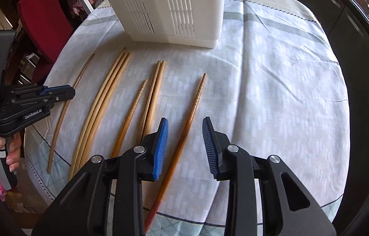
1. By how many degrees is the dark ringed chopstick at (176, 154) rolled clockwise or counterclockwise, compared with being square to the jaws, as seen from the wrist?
25 degrees CW.
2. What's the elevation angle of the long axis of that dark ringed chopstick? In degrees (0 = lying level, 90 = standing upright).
1 degree.
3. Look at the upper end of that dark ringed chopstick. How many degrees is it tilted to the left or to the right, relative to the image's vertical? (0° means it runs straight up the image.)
21 degrees right.
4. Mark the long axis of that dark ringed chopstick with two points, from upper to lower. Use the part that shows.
(206, 73) and (144, 231)
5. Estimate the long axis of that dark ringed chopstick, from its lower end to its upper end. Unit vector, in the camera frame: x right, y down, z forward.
x=0.34, y=-0.92, z=0.17
